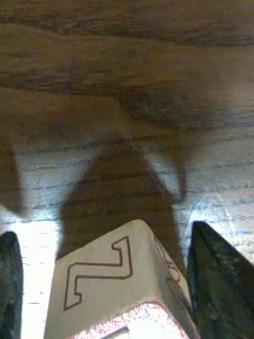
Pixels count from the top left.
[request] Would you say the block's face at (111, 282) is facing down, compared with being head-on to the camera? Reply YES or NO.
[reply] NO
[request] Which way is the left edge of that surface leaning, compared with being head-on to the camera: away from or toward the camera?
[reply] Away
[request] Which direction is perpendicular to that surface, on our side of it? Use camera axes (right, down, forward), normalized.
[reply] [-0.43, -0.79, -0.43]
